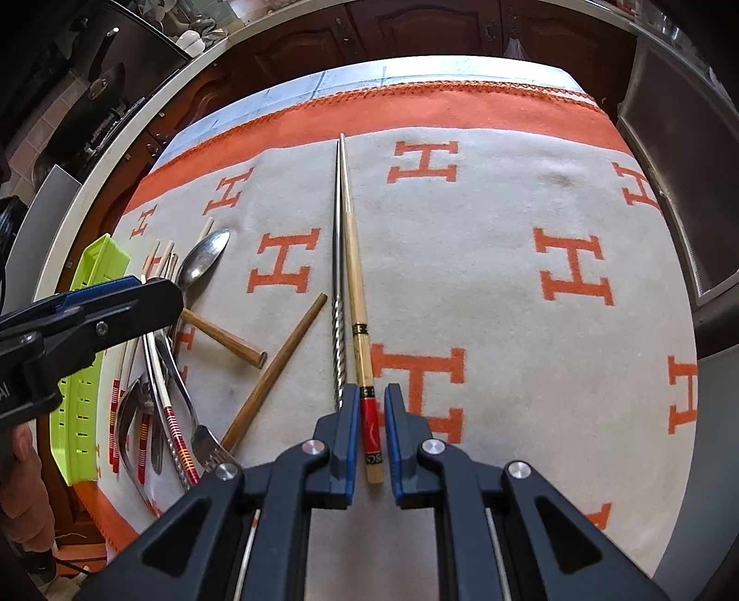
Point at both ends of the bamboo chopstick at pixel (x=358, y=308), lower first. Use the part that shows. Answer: (x=378, y=483) and (x=341, y=133)
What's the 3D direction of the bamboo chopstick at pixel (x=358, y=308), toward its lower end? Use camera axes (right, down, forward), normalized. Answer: (0.11, 0.91, -0.40)
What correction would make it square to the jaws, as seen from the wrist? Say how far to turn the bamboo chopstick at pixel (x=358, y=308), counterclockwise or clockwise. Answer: Turn it clockwise by 8 deg
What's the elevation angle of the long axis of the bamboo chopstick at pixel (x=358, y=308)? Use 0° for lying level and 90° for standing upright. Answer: 0 deg
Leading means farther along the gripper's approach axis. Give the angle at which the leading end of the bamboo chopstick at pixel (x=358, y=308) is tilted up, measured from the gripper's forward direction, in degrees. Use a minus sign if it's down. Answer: 55
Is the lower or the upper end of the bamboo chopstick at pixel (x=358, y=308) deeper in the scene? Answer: Upper
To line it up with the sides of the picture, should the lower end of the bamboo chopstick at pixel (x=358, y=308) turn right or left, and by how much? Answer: Turn it left by 6 deg
